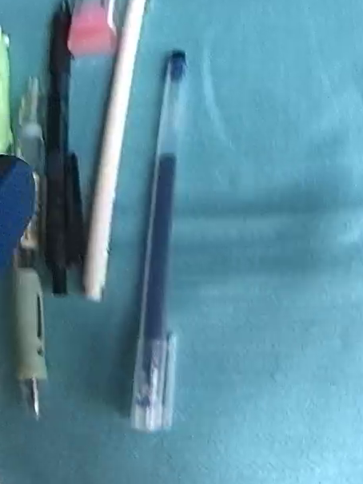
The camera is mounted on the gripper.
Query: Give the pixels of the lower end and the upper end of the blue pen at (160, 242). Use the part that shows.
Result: (150, 431) and (176, 50)
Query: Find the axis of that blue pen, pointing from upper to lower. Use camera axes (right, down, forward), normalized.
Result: (-0.06, 0.97, -0.22)
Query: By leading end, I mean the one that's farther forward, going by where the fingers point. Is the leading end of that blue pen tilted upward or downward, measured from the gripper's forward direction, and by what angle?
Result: up by 36°
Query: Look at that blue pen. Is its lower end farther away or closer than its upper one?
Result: closer
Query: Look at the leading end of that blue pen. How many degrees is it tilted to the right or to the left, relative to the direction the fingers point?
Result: right by 1°
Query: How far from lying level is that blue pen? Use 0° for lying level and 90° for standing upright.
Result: 1°
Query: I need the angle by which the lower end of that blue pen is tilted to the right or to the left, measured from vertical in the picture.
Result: left by 4°
